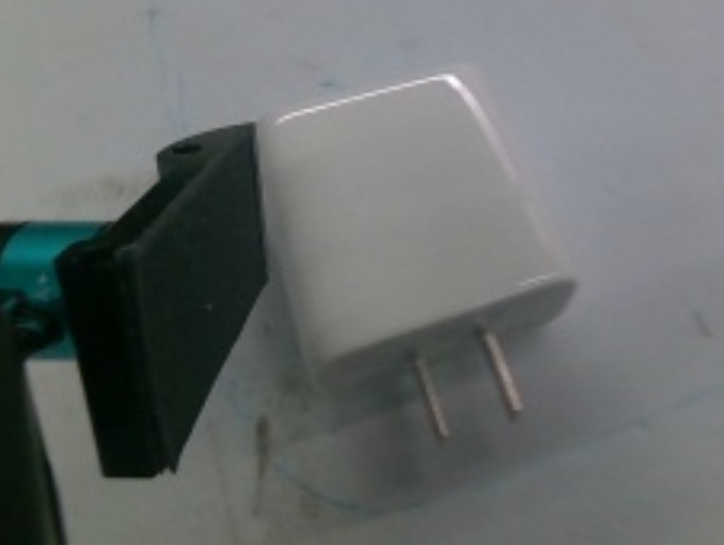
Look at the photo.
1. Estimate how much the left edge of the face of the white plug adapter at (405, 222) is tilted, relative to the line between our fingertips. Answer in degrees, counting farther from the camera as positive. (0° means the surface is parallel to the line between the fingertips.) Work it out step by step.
Normal (right, down, forward): [-0.10, -0.35, -0.93]
Line between the fingertips: [0.99, 0.01, -0.13]
Result: -1
